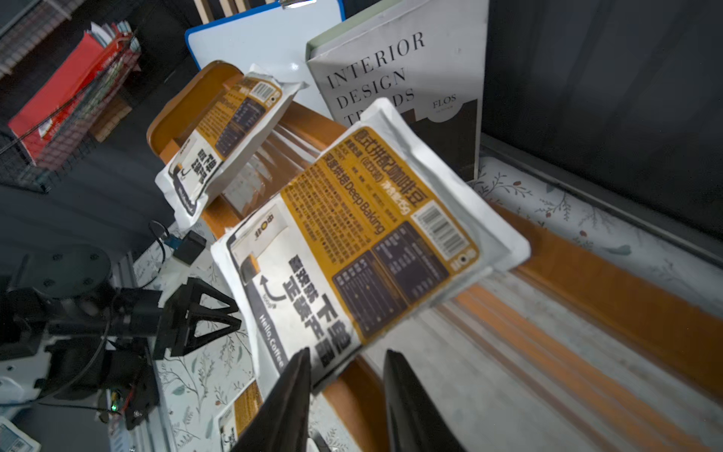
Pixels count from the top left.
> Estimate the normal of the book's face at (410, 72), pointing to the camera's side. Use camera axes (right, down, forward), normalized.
(0.08, 0.84, -0.54)
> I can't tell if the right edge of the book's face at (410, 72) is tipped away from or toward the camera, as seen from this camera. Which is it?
Away from the camera
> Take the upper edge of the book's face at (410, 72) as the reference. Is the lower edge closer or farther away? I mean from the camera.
Farther away
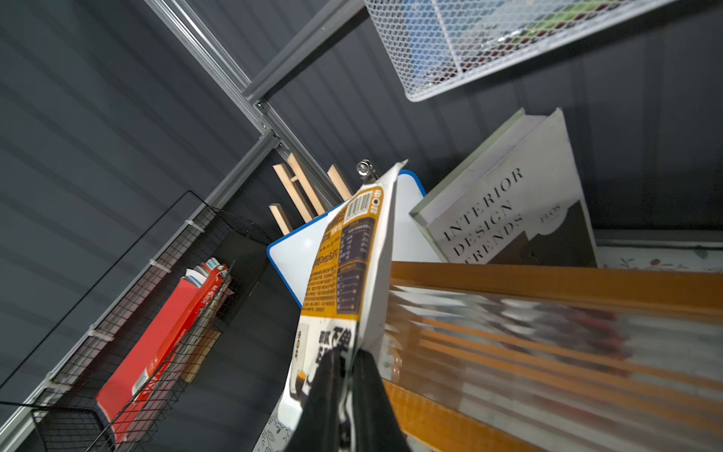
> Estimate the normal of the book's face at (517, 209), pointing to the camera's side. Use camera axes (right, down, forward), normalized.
(0.25, 0.39, -0.88)
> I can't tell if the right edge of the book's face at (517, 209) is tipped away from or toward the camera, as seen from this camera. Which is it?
Away from the camera
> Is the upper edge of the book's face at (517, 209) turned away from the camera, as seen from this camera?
No
